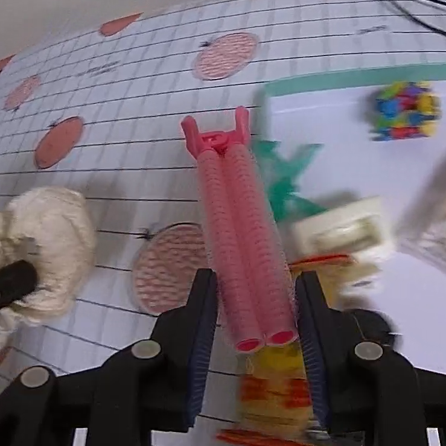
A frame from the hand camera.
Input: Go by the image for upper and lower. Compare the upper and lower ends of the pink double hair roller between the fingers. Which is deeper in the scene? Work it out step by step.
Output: Ends: lower (270,348); upper (211,111)
Axis, upper to lower (right, down, forward): (0.15, 0.74, -0.65)
Result: The upper end
